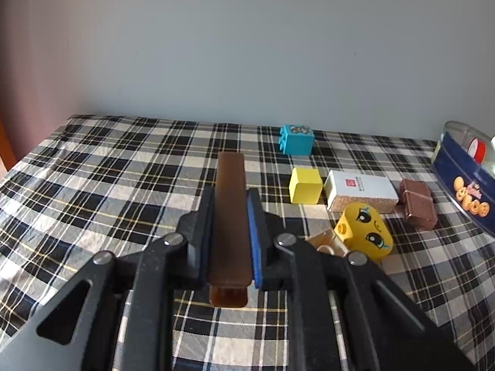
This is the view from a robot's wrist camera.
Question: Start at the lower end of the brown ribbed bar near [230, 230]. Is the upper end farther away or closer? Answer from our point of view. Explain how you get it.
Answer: Ends: upper [230, 152]; lower [229, 307]
Axis, lower to upper (right, down, forward): x=-0.05, y=-0.69, z=0.72
Result: Farther away.

